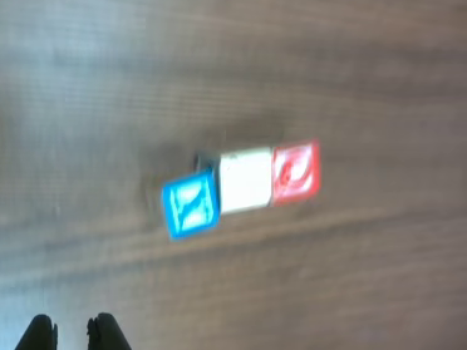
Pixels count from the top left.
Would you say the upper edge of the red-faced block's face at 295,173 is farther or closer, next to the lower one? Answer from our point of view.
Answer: Closer
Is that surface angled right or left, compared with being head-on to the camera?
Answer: Right
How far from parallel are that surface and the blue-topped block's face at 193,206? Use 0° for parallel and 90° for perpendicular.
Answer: 8°
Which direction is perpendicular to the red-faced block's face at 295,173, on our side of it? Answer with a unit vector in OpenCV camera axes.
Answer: [0.53, 0.11, -0.84]
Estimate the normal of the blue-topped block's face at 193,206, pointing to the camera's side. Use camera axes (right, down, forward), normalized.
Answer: [0.47, 0.24, -0.85]
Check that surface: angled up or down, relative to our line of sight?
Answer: Down
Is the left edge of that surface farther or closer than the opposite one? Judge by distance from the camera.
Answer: Closer
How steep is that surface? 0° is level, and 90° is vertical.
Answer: 6°
